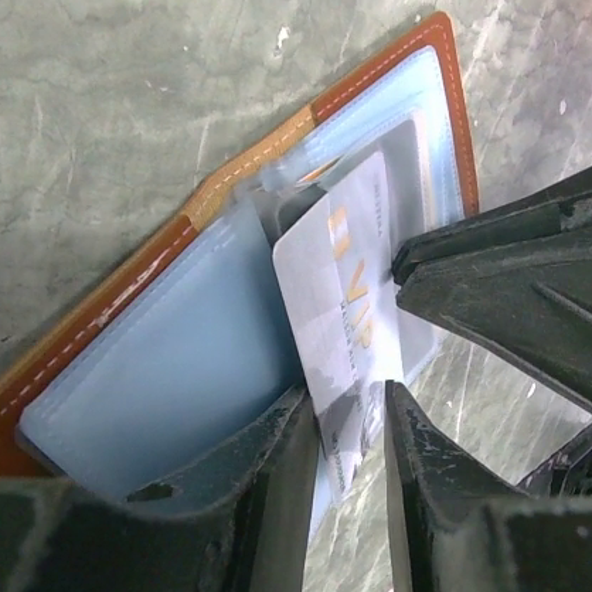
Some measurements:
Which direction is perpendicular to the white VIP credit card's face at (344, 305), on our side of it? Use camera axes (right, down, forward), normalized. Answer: [0.75, 0.13, -0.65]
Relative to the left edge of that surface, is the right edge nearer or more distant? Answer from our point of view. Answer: More distant.
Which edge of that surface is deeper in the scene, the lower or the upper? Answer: Lower.
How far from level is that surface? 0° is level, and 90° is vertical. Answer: 9°.
